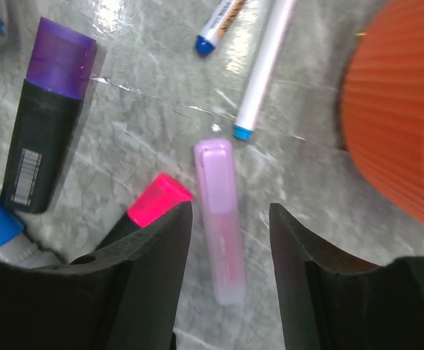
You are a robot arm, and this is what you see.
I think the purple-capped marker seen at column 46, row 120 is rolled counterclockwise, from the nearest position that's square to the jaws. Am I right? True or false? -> false
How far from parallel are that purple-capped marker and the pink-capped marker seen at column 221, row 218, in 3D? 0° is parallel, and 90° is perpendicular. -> 29 degrees
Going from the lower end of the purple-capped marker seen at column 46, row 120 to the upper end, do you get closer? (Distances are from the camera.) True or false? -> true
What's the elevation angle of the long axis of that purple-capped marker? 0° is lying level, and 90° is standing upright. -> 2 degrees
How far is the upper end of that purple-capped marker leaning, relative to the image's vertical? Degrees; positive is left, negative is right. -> -14
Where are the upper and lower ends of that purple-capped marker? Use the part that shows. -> column 69, row 28 and column 23, row 212
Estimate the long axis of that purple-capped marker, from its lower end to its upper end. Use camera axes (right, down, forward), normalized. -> (0.37, -0.89, -0.27)
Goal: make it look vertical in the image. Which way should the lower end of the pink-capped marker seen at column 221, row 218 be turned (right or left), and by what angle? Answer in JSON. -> {"turn": "left", "degrees": 7}
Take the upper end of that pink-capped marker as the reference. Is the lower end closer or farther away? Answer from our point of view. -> farther away
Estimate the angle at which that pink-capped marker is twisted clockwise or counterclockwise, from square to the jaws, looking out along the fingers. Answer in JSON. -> {"direction": "counterclockwise", "degrees": 5}
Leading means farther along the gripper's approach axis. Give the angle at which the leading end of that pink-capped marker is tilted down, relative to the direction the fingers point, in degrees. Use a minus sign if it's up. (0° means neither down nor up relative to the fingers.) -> -61
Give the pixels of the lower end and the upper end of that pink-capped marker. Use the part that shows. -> column 232, row 304 and column 211, row 139
